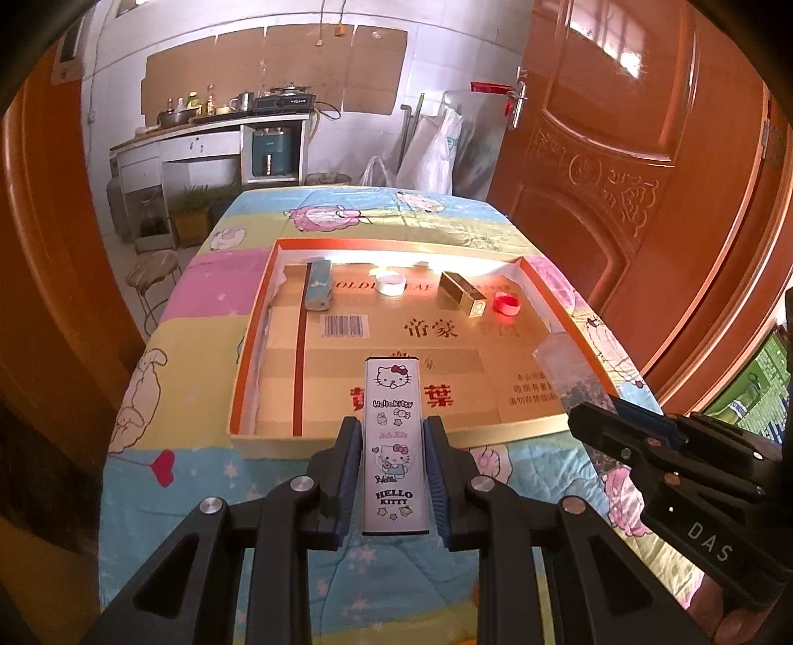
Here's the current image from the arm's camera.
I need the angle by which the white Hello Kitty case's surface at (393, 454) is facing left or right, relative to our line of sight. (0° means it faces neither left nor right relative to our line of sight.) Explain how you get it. Normal (right, down, forward): [0.07, -0.63, -0.77]
Result: right by 3 degrees
